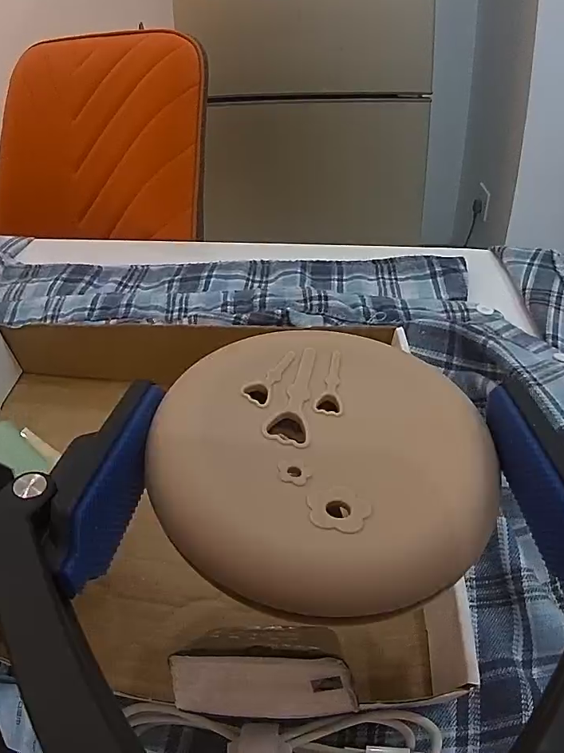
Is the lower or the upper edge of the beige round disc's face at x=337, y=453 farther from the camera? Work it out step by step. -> Normal (right, down, forward): (0.03, -0.71, -0.71)
Result: Upper
